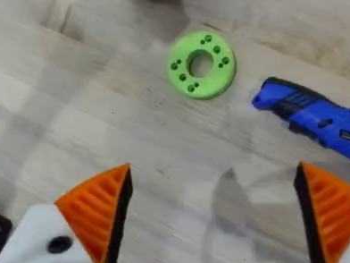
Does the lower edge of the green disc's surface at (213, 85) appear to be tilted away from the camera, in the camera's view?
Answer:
No
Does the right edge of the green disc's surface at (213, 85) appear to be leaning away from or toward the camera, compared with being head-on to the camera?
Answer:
Toward the camera
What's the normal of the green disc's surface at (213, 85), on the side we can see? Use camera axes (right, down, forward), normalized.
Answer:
(-0.28, -0.10, -0.95)
